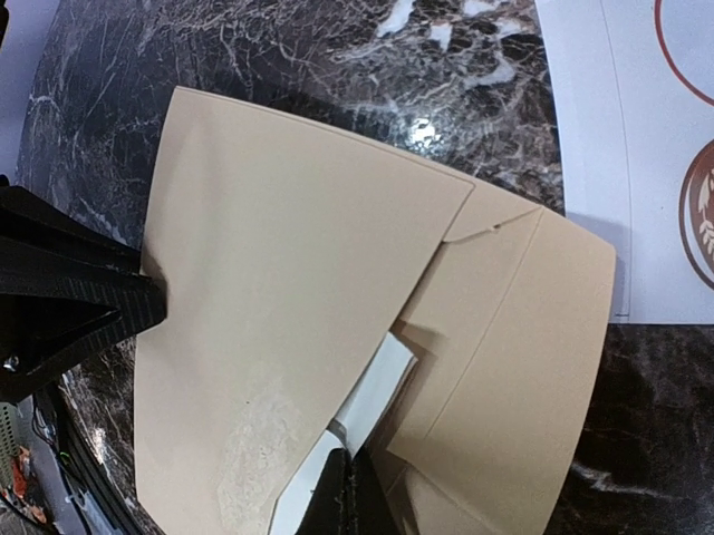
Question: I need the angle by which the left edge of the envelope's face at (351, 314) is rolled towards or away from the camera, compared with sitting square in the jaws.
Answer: 29° away

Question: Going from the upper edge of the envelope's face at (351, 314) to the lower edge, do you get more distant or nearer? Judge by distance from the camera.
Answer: more distant

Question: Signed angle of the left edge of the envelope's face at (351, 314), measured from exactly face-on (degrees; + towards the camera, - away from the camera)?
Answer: -29

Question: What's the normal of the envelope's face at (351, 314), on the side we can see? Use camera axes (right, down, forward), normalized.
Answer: [-0.47, 0.09, -0.88]

